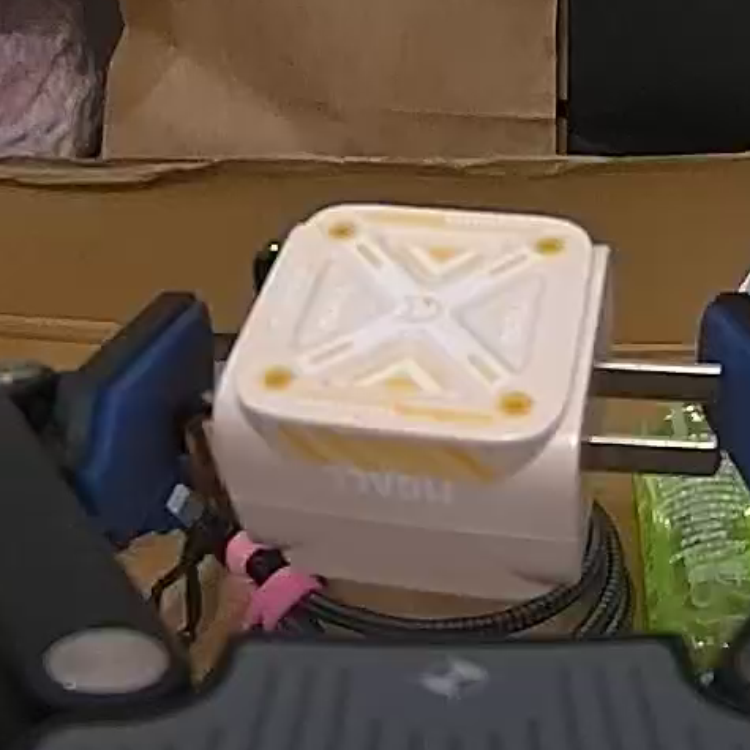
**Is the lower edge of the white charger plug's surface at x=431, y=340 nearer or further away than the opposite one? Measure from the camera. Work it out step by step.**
Normal (right, down, forward): x=-0.08, y=-0.65, z=-0.75
Result: nearer

